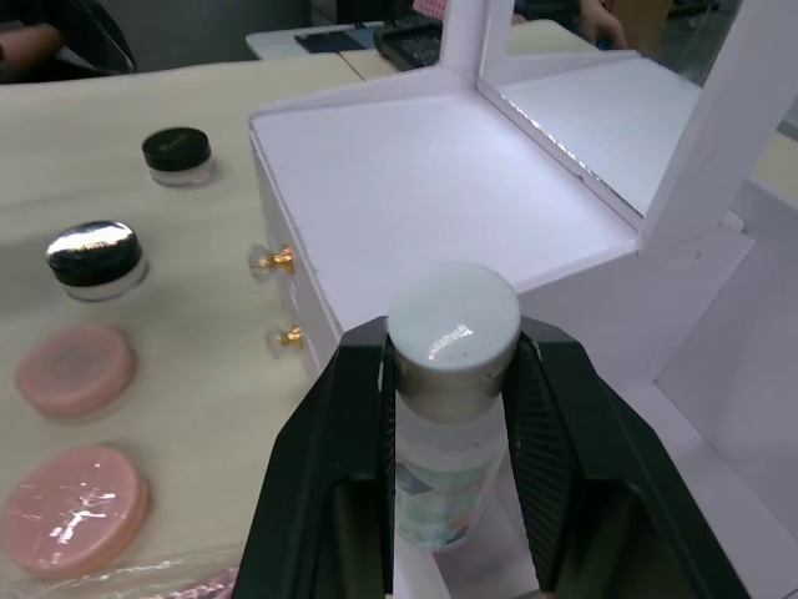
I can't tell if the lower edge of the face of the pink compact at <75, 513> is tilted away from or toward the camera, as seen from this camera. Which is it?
Toward.
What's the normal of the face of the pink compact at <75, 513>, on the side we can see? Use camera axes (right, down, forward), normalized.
(0.05, -0.65, -0.76)
